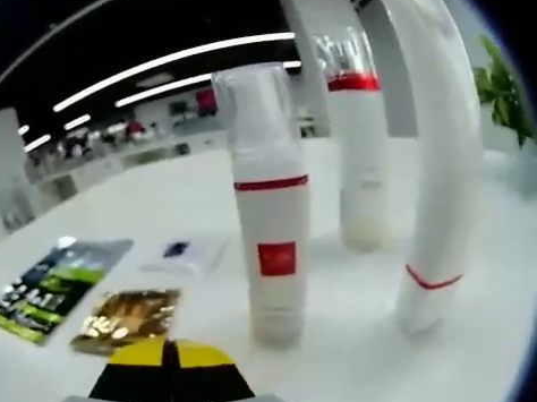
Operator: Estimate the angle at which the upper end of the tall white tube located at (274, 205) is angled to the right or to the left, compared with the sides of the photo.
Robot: 5° left.
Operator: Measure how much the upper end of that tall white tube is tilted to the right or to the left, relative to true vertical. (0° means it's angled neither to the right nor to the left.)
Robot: 0°.
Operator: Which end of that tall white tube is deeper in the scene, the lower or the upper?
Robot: Lower.
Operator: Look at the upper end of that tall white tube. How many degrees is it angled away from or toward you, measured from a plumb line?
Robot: 4° away.
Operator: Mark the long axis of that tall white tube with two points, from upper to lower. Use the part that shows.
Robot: (249, 66) and (274, 347)
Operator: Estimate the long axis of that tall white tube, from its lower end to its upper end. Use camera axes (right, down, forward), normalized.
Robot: [-0.09, -0.96, -0.27]
